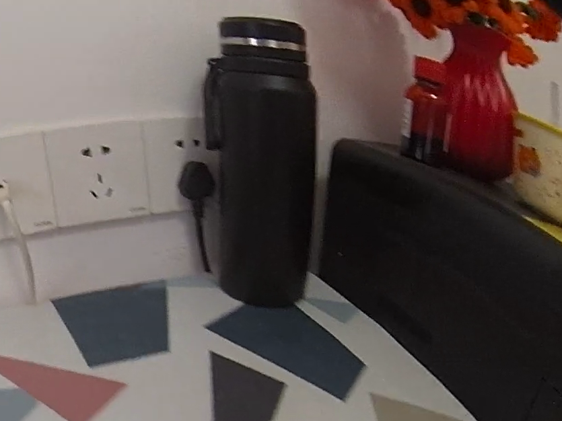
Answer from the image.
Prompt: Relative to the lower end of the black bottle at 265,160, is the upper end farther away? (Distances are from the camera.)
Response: No

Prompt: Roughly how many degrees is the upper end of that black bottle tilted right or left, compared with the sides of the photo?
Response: Left by 4 degrees

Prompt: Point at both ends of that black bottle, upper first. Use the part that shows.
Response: 247,17 and 269,306

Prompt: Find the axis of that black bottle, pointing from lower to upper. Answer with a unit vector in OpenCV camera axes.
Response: (0.02, -0.96, -0.29)

